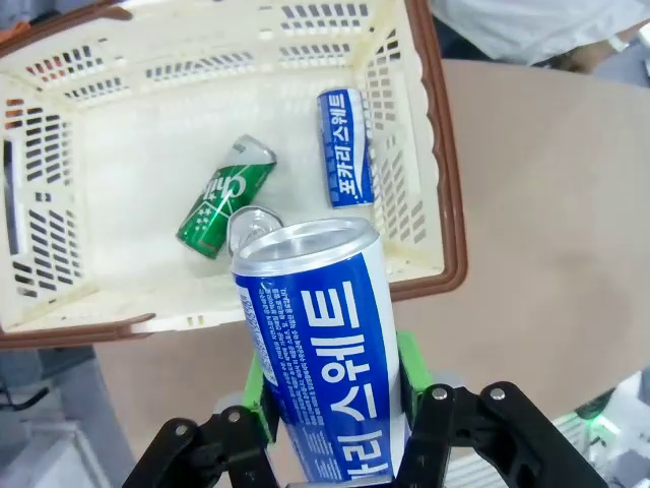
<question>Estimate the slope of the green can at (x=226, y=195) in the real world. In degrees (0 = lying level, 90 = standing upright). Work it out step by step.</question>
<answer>Ends: upper (x=263, y=143); lower (x=190, y=248)
Axis, lower to upper (right, down, forward): (0.57, -0.82, 0.03)
Up: (0.14, 0.05, -0.99)
Result: 0°</answer>
